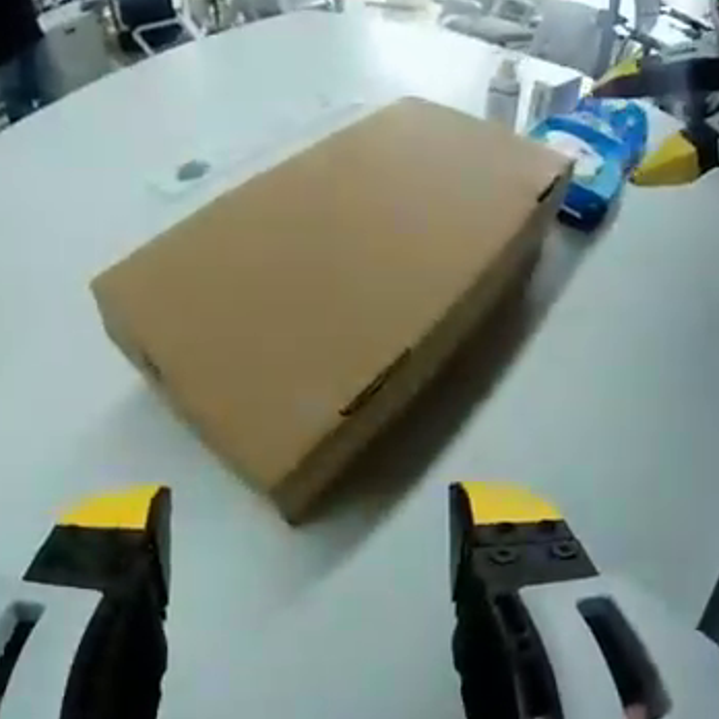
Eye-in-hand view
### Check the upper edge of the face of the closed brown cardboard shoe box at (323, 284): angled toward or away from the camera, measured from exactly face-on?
away from the camera

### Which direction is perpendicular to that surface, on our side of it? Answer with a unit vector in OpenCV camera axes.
[0.01, -0.53, -0.85]

